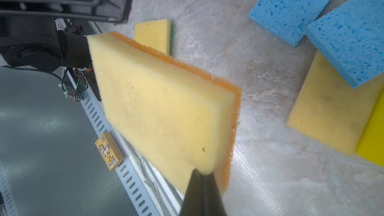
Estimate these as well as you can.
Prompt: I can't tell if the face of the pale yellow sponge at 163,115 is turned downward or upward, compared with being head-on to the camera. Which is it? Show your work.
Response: Normal (right, down, forward): (-0.61, 0.41, -0.68)
Result: downward

